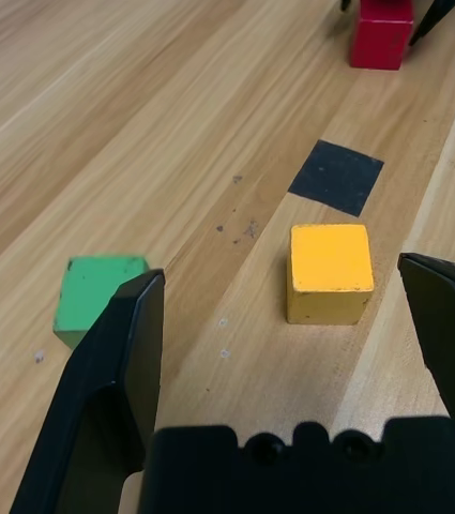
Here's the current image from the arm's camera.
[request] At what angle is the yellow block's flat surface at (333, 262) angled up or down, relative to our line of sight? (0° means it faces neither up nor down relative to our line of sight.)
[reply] 32 degrees up
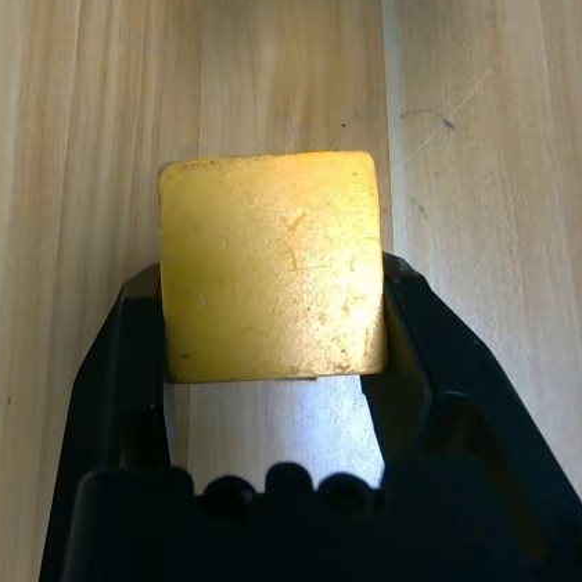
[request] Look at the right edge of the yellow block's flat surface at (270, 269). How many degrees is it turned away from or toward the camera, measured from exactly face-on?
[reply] 5 degrees away
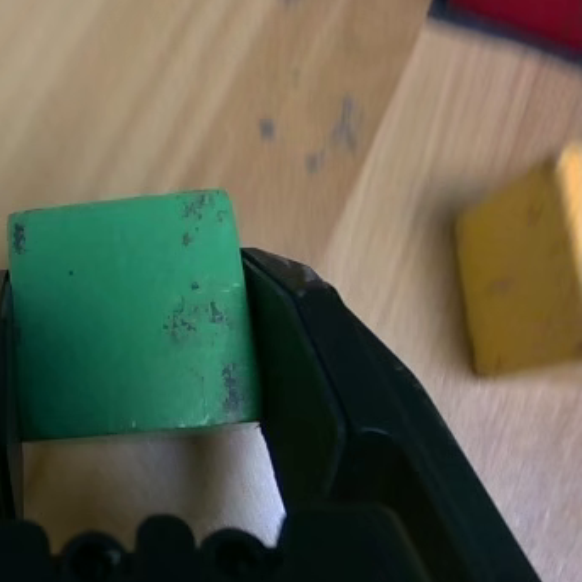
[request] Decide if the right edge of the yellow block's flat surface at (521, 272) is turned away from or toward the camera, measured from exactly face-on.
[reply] toward
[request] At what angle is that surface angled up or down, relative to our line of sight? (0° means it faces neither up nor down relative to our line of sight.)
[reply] 4 degrees up
